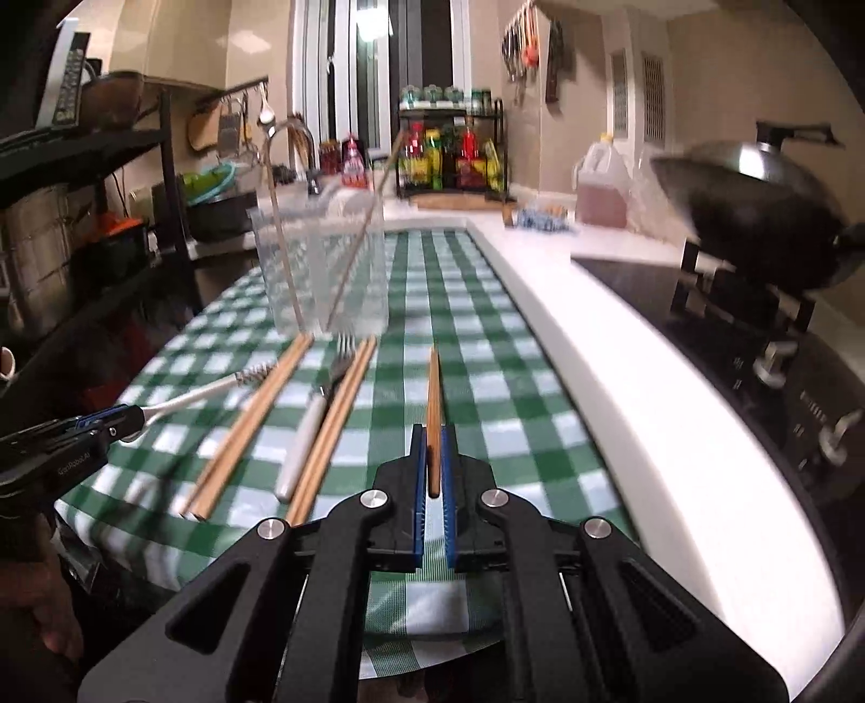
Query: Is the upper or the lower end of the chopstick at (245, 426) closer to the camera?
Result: Lower.
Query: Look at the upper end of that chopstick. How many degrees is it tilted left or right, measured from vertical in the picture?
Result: 33° right.
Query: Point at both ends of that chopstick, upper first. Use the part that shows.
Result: (310, 334) and (189, 521)
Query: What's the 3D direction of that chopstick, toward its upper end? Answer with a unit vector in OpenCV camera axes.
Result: (0.08, -0.52, 0.85)
